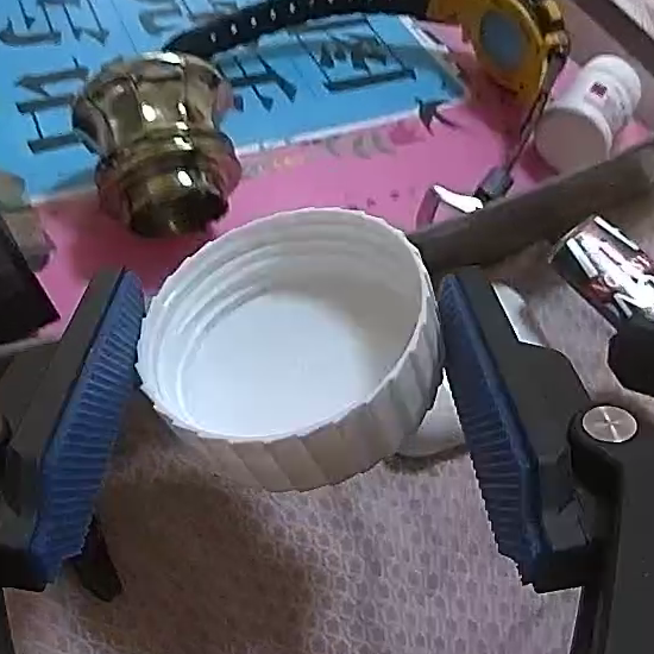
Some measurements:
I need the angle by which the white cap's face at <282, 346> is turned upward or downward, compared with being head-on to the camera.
26° up.
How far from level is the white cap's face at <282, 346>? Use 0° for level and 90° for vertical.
17°.
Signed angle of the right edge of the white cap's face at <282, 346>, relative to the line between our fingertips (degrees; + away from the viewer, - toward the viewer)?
-5
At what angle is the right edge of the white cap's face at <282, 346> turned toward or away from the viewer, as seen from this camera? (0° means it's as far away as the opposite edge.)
6° toward.
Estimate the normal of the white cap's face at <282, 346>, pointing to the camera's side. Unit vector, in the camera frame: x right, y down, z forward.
[-0.04, -0.46, -0.89]
